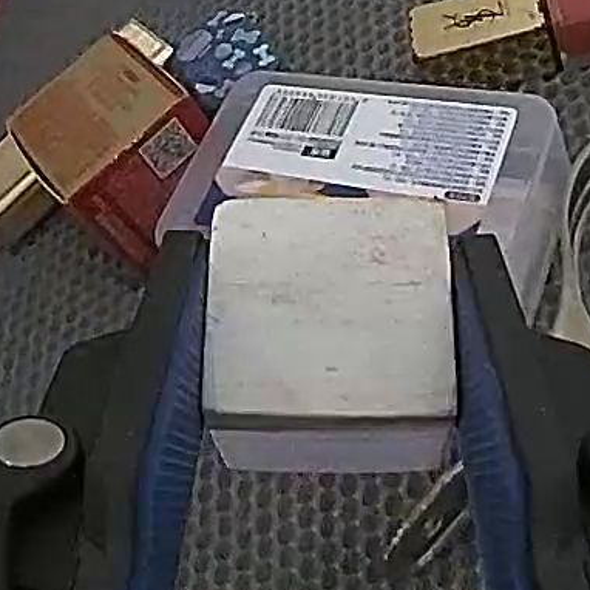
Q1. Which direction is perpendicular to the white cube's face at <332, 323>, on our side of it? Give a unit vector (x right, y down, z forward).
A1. [-0.10, -0.37, -0.92]

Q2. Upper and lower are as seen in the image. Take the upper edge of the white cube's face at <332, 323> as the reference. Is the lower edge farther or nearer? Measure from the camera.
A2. Nearer

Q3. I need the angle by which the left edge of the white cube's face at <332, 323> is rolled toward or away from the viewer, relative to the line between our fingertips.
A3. Away from the viewer by 4 degrees

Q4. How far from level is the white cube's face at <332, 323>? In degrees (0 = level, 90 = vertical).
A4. 17 degrees

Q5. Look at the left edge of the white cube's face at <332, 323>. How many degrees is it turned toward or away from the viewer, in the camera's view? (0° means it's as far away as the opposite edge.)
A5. Away from the viewer by 4 degrees

